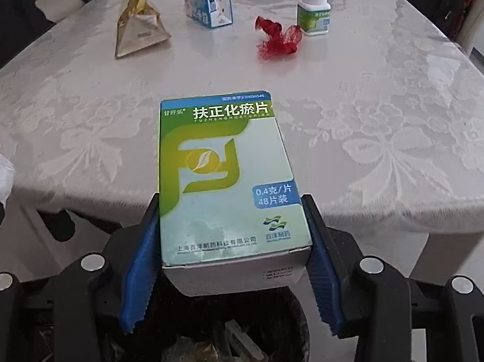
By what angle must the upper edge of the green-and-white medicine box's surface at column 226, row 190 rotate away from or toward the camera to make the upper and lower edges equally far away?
turn it 30° toward the camera
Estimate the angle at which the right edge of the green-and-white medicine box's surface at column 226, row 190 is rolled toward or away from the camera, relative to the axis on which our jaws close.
2° toward the camera
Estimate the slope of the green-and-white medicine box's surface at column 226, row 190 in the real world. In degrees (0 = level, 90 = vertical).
10°
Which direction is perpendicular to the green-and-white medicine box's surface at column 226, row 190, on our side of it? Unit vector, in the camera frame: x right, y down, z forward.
x=-0.01, y=-0.53, z=-0.85
